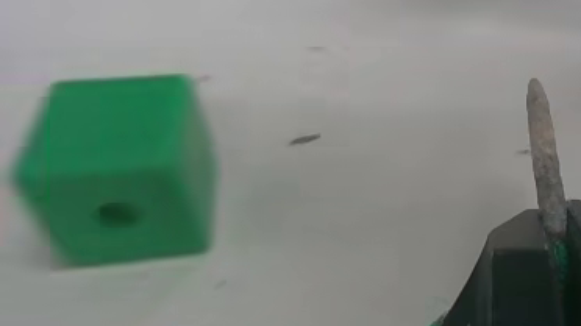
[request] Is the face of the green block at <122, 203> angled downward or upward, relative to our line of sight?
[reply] down
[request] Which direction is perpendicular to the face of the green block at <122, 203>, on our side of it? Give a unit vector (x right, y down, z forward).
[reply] x=0.00, y=0.67, z=-0.74
